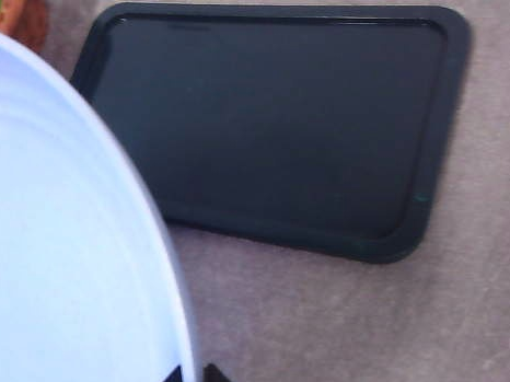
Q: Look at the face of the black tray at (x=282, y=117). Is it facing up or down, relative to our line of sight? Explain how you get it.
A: Normal (right, down, forward): [-0.23, -0.41, -0.88]
Result: up
